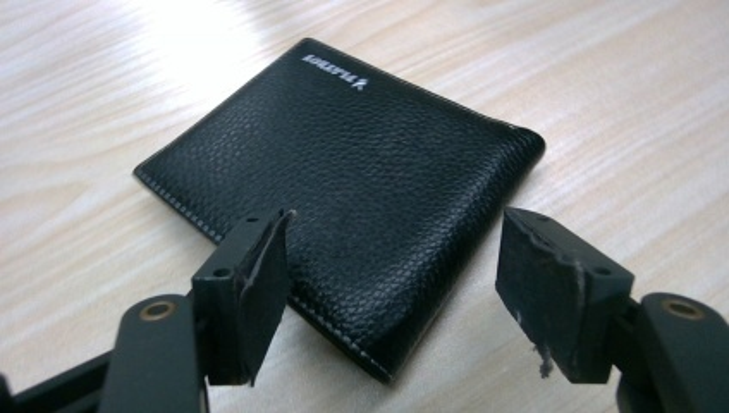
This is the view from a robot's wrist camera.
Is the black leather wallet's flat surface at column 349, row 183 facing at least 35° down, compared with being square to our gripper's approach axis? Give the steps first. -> Normal (right, down, forward): x=-0.09, y=-0.44, z=-0.89
Fingers: x=0.00, y=-0.30, z=0.95
Result: no
